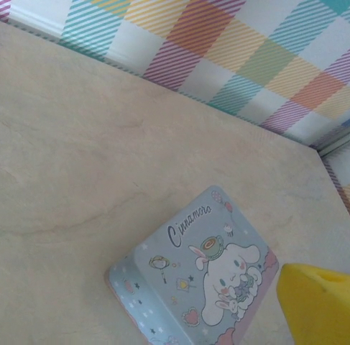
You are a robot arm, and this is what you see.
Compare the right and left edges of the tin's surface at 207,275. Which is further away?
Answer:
The right edge.
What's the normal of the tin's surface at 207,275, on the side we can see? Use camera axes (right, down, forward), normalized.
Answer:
x=0.56, y=-0.50, z=-0.65
